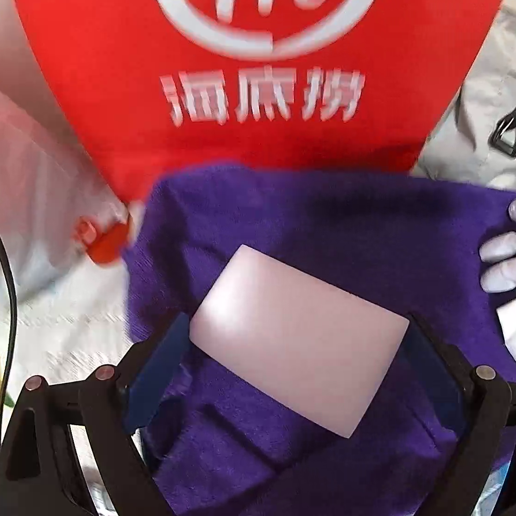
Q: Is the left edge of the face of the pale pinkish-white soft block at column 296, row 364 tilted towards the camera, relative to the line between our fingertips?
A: No
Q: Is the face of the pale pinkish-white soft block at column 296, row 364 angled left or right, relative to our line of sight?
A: Left
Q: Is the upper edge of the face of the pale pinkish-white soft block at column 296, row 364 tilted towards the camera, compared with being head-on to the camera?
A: No
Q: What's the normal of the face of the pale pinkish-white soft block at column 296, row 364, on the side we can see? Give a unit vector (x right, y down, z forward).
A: x=-0.30, y=-0.51, z=-0.81
